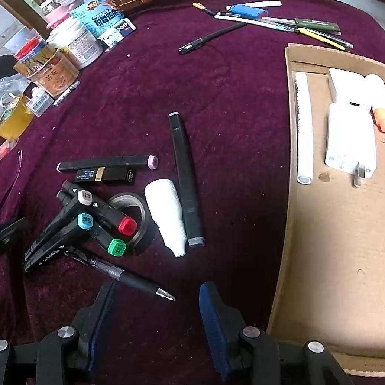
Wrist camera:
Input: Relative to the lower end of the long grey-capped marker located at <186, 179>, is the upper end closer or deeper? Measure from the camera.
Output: deeper
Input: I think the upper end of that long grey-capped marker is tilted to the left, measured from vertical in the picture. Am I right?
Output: yes
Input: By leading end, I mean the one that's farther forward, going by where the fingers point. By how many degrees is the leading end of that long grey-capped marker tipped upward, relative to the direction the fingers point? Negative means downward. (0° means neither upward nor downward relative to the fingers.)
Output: 56
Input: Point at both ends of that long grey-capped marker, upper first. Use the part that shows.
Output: <175, 112> and <195, 247>
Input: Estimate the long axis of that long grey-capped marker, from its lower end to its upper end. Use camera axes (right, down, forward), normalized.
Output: x=-0.13, y=-0.88, z=0.46
